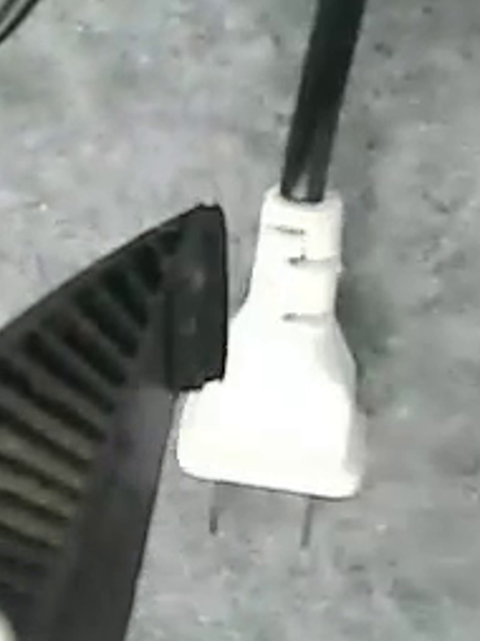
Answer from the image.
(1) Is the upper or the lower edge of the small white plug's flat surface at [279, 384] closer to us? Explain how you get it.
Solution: Normal (right, down, forward): (-0.11, 0.49, -0.87)
Result: upper
